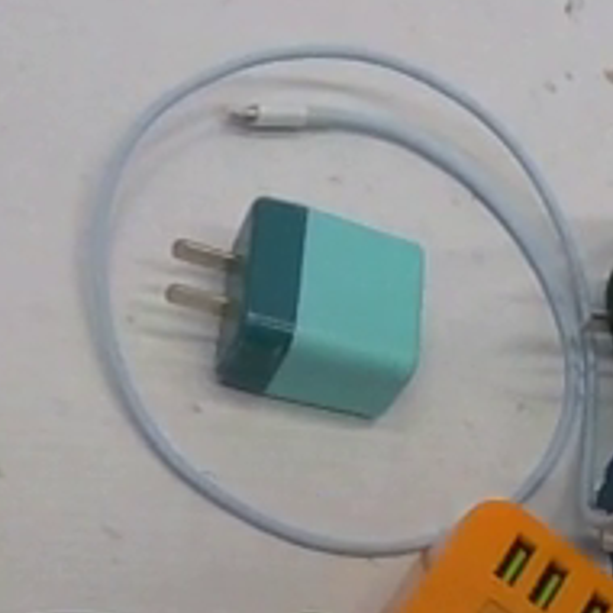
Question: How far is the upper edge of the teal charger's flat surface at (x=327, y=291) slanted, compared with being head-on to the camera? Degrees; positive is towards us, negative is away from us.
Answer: -35

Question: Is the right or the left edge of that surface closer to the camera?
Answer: the left edge

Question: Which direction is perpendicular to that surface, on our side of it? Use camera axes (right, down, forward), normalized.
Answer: (0.35, -0.53, -0.77)

